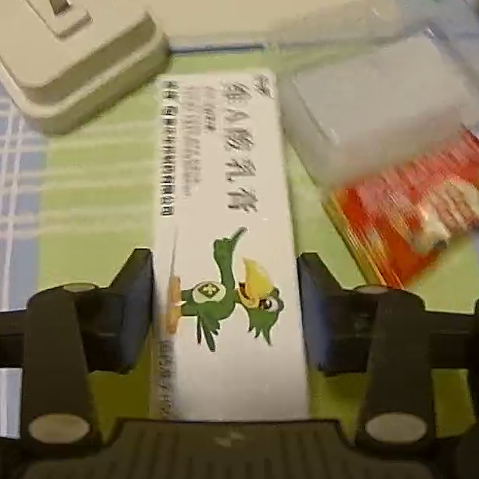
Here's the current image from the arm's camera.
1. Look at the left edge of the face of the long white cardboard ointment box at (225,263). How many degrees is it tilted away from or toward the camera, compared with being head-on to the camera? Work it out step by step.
Normal (right, down, forward): [0.01, -0.40, -0.92]
Result: 1° away
